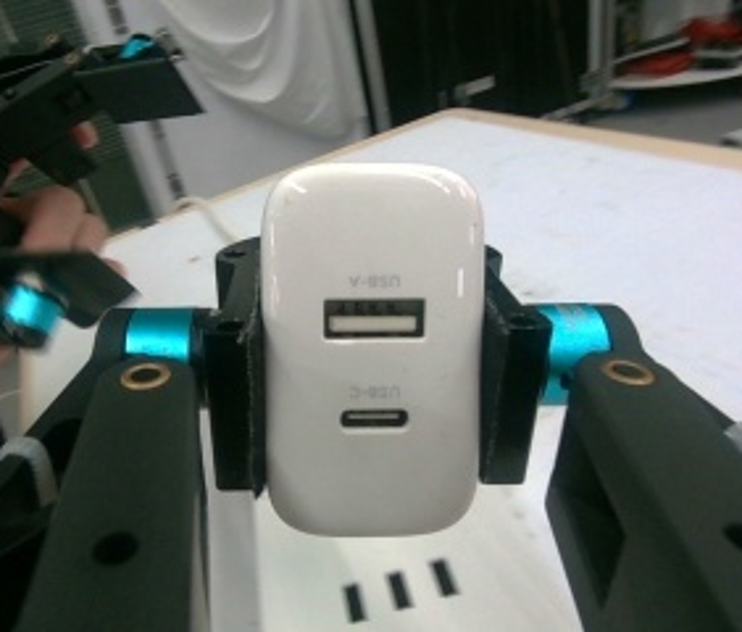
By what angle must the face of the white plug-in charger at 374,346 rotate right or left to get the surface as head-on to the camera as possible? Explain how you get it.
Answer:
Normal (right, down, forward): [0.07, 0.12, -0.99]
Result: Turn it left by 5 degrees
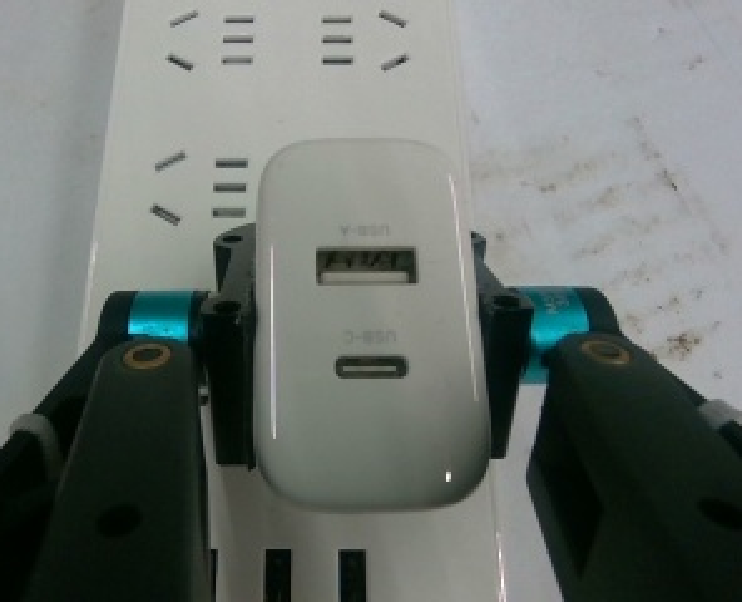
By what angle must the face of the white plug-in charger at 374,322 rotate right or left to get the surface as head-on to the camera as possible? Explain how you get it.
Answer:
Normal (right, down, forward): [0.08, -0.30, -0.95]
Result: Turn it left by 5 degrees
